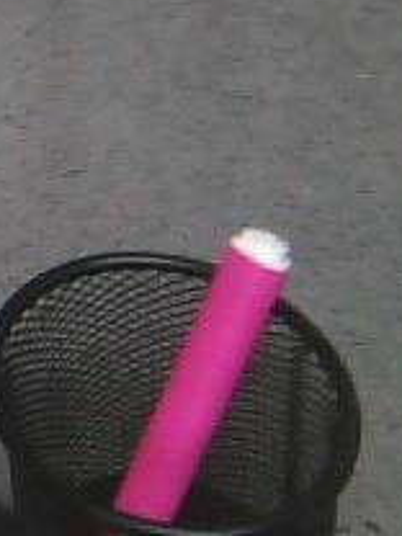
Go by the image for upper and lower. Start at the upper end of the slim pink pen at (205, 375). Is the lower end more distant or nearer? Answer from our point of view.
More distant.
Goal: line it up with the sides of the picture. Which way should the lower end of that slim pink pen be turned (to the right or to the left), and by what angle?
Turn it right by 23 degrees.
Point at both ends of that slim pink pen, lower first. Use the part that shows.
(140, 524) and (268, 231)
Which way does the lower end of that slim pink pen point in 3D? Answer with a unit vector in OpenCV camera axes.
x=-0.41, y=0.89, z=0.20
